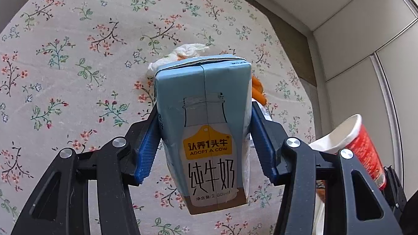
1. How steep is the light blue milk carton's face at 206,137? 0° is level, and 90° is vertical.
45 deg
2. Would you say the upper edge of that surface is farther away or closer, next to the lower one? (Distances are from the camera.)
closer
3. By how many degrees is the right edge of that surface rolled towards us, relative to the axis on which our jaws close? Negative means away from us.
-7
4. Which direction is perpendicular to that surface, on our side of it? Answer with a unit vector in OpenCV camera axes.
x=0.14, y=0.47, z=-0.87
